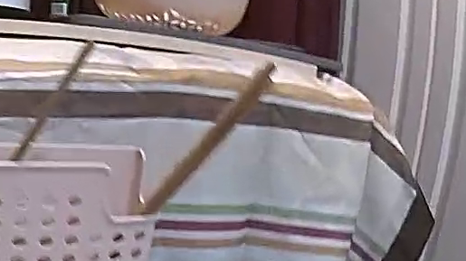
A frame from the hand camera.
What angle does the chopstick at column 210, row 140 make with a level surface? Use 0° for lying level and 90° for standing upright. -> 57°
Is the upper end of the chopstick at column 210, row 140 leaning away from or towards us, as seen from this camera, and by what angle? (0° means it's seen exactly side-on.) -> 5° towards
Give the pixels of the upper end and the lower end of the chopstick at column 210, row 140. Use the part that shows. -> column 275, row 65 and column 142, row 215
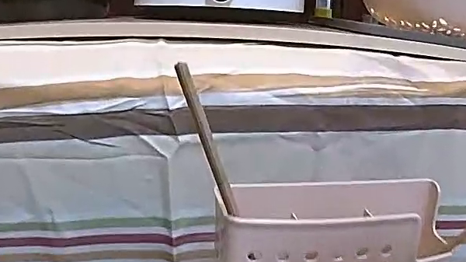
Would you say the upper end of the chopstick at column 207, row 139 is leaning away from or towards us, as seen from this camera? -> towards
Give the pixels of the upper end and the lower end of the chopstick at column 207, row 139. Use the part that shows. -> column 179, row 62 and column 234, row 216
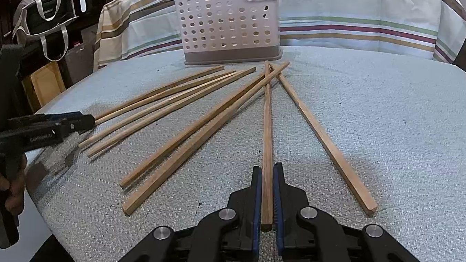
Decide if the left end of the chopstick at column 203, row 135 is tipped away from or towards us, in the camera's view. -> towards
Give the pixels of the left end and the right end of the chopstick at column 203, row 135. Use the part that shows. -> column 124, row 212 and column 288, row 61
